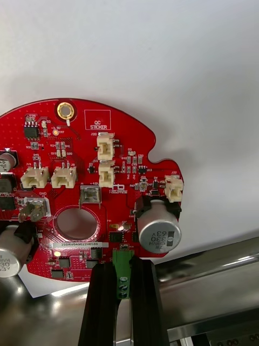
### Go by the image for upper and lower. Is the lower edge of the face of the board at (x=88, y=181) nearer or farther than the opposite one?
Farther

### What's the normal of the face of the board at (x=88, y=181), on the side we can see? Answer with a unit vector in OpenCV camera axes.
[0.06, 0.39, -0.92]

